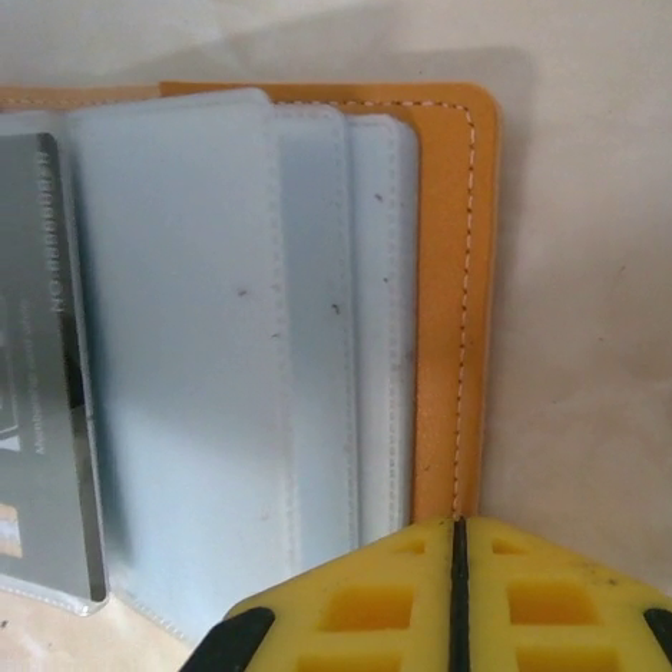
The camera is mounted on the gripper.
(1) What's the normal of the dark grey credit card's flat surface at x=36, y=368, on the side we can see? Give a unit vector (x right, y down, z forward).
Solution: x=-0.47, y=0.18, z=-0.87
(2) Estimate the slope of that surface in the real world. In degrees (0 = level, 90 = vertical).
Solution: 1°.
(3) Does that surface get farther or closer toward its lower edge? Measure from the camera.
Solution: Farther.
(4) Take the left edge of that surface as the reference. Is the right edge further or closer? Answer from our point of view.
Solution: Closer.
